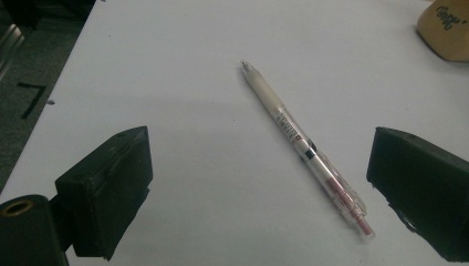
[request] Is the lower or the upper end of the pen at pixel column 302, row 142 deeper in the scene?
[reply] upper
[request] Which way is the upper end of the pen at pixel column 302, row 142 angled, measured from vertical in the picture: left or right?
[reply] left
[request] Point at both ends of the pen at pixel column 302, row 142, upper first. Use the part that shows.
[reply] column 241, row 62 and column 373, row 237
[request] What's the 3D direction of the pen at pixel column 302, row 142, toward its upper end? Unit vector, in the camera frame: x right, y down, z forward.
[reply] [-0.48, -0.77, 0.43]
